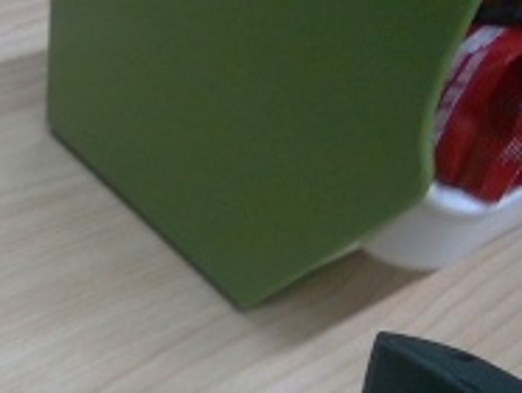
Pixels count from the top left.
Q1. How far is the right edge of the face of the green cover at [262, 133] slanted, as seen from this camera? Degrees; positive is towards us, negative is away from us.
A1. 44

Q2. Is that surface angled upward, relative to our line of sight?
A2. nope

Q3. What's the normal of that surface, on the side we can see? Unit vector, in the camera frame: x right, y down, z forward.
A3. (-0.68, 0.27, -0.68)

